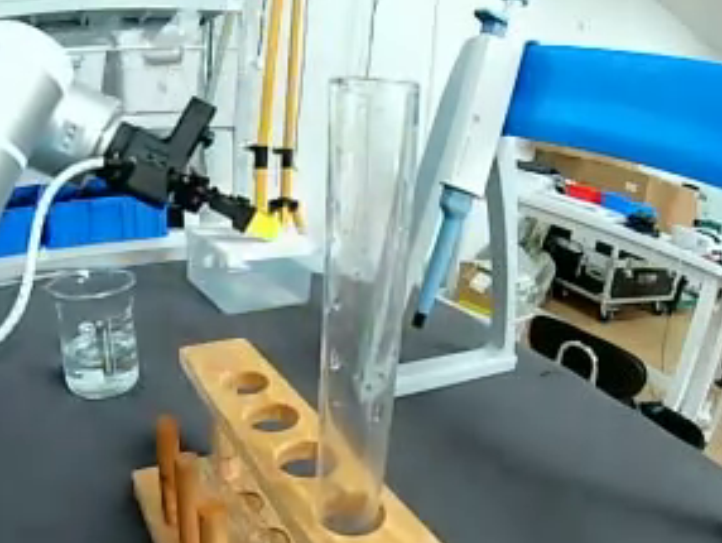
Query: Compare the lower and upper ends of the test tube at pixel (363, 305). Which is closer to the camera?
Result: The upper end
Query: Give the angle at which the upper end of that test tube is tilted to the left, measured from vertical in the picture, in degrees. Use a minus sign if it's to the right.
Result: -4
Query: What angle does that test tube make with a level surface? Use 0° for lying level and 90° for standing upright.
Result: 88°
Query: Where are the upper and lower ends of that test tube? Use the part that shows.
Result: (377, 79) and (344, 532)
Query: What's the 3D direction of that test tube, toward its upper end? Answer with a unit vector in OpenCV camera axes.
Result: x=0.07, y=-0.96, z=-0.27
